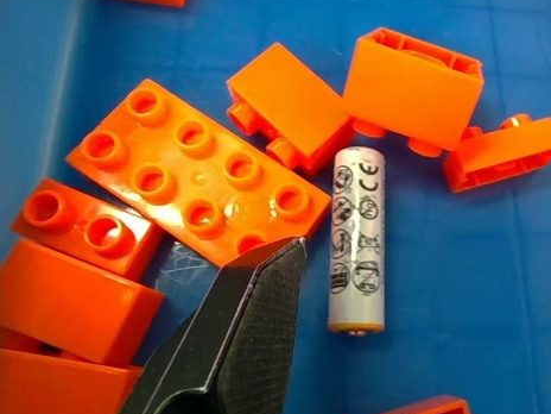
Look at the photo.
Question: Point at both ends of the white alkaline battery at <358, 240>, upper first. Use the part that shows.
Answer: <361, 148> and <355, 333>

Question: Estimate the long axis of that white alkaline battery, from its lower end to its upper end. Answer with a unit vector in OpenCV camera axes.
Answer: (0.08, -0.96, 0.27)

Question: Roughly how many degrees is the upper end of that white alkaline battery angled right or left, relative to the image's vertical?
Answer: 2° right.

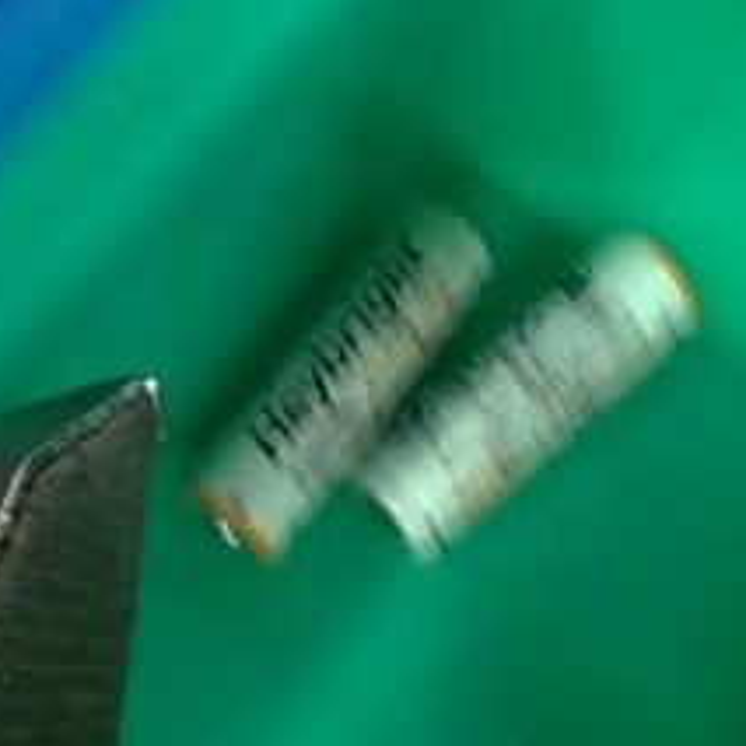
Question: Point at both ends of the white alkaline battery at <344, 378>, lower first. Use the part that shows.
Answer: <222, 535> and <465, 221>

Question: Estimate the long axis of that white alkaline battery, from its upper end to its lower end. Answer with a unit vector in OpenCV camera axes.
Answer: (-0.59, 0.77, -0.24)

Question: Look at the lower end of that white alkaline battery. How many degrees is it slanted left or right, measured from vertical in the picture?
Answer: 38° left.

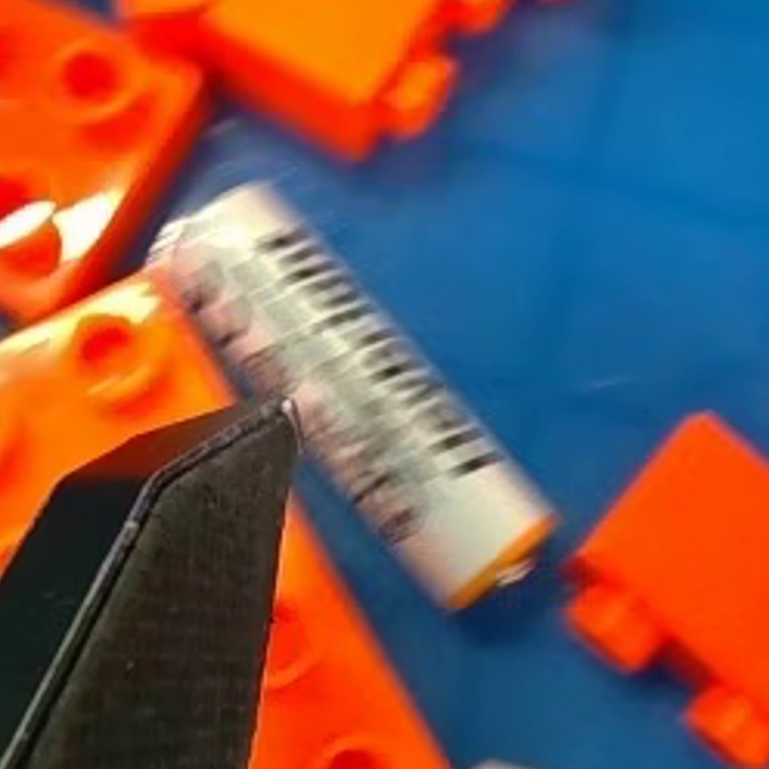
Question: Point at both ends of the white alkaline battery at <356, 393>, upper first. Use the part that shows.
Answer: <196, 204> and <513, 577>

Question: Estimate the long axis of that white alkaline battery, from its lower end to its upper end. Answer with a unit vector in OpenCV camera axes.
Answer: (-0.63, -0.75, 0.20)

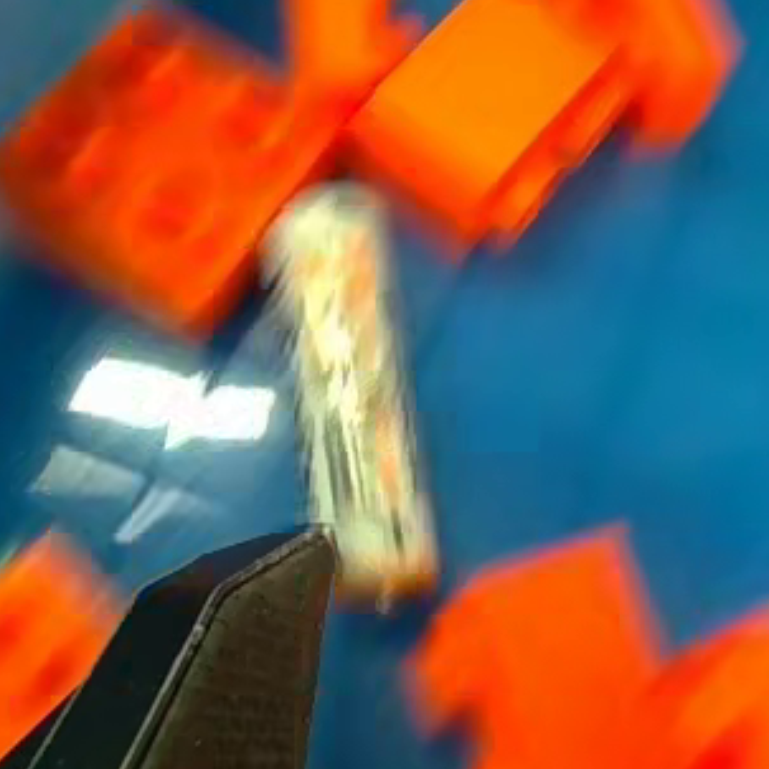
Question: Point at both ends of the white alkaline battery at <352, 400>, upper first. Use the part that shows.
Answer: <311, 188> and <392, 604>

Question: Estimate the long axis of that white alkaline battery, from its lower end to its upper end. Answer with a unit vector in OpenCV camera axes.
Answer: (-0.18, -0.92, 0.35)

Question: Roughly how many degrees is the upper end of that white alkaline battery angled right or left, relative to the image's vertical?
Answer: 11° left.

